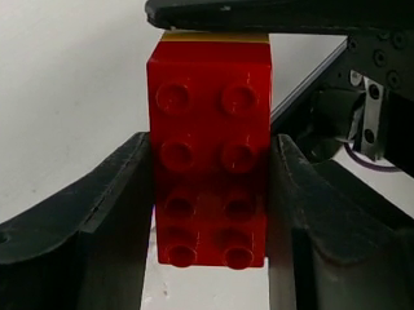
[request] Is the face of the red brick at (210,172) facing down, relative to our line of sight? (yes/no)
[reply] Yes
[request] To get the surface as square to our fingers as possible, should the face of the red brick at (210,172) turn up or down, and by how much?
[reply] Turn it down by 30 degrees
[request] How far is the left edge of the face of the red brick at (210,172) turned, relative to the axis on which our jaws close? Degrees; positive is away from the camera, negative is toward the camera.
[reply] -1
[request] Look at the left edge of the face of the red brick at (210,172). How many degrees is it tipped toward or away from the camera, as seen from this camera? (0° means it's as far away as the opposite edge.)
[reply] Away by 1 degree
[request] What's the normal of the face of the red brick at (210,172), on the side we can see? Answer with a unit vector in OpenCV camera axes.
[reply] (-0.02, 0.47, -0.88)
